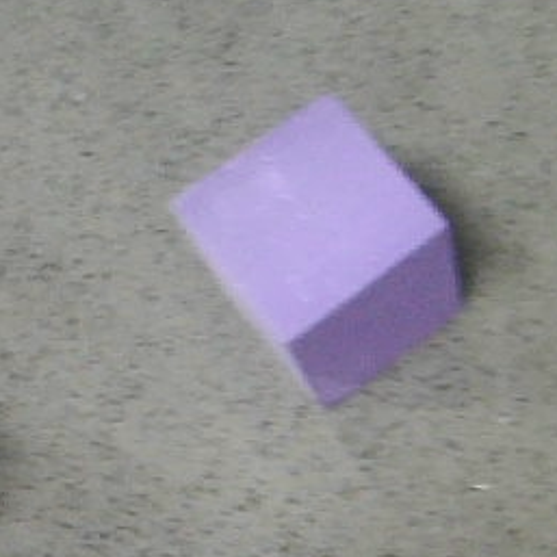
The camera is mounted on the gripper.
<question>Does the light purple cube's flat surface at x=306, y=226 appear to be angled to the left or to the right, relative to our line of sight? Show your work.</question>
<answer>Normal (right, down, forward): x=-0.22, y=-0.43, z=-0.88
Result: Left</answer>
